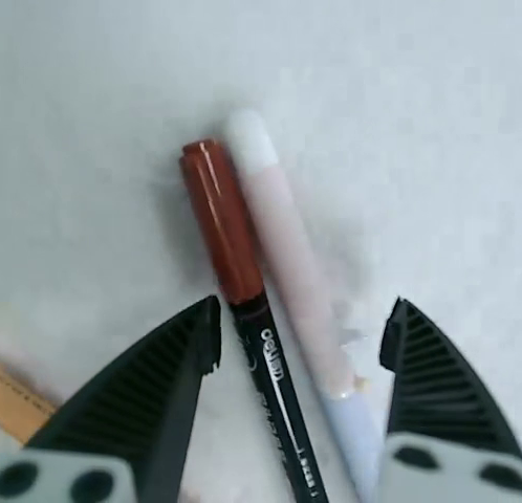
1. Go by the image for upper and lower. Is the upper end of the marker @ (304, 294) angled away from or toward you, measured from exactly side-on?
Toward.
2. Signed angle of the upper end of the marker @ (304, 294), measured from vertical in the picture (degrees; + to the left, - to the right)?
20
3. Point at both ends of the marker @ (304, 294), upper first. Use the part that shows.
(237, 111) and (379, 499)
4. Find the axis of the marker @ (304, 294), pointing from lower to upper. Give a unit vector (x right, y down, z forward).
(-0.35, -0.92, -0.18)
